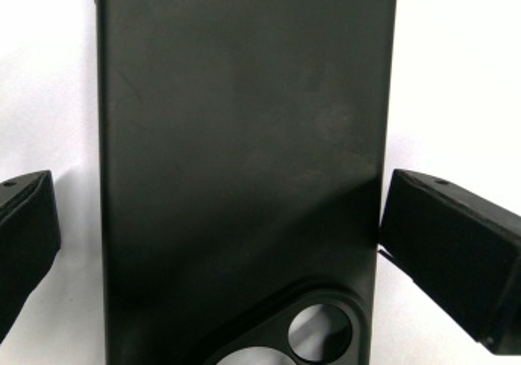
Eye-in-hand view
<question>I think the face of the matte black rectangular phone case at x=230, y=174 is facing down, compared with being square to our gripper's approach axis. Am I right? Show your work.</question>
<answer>Normal (right, down, forward): (0.25, 0.11, -0.96)
Fingers: (-0.17, -0.30, 0.94)
Result: no</answer>
